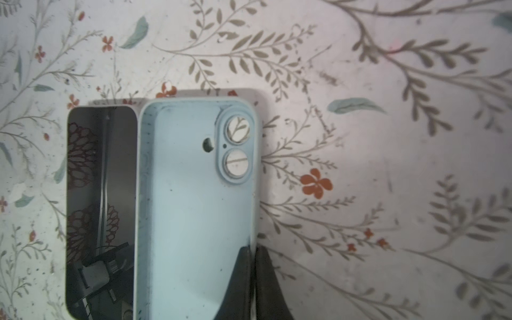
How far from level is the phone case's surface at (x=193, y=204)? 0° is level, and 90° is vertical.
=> 2 degrees
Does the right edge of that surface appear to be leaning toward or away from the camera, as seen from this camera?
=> toward
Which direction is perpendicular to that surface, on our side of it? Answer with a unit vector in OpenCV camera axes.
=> (-0.25, 0.01, -0.97)
